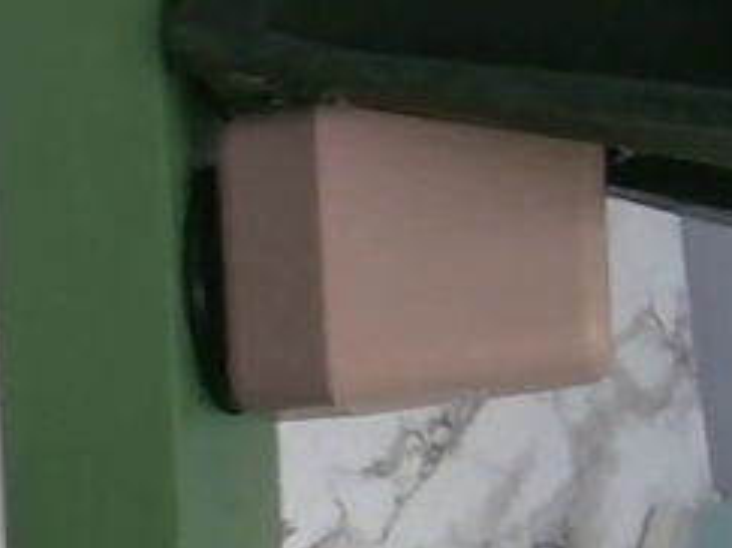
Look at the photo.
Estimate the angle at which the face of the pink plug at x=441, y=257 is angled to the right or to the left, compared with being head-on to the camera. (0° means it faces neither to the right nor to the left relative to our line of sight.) 2 deg right
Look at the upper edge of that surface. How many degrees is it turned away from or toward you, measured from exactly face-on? 8 deg away
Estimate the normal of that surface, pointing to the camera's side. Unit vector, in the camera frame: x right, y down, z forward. x=-0.01, y=-0.13, z=-0.99
